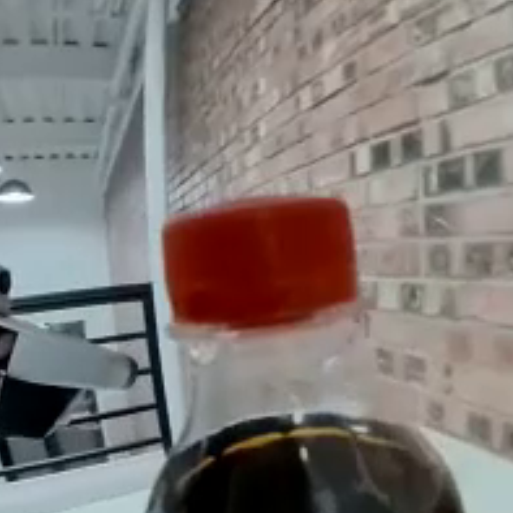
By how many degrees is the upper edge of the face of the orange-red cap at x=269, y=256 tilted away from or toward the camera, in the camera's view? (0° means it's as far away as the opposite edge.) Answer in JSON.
{"direction": "away", "degrees": 8}
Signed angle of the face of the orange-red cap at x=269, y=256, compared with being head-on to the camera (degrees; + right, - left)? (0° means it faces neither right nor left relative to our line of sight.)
-4
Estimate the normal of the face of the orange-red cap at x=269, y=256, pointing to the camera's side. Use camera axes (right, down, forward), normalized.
(-0.09, -0.14, -0.99)
